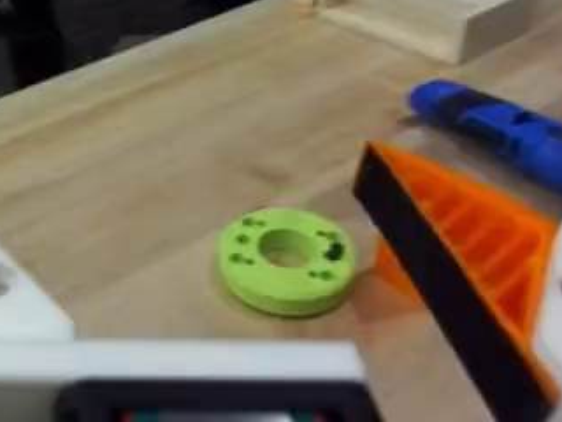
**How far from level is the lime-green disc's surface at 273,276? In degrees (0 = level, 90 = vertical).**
0 deg

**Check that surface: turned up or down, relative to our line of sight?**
up

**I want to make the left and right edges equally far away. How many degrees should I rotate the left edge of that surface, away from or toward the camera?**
turn it away from the camera by 3 deg

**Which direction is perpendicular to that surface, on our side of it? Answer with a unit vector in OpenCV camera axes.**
[0.03, -0.76, -0.65]

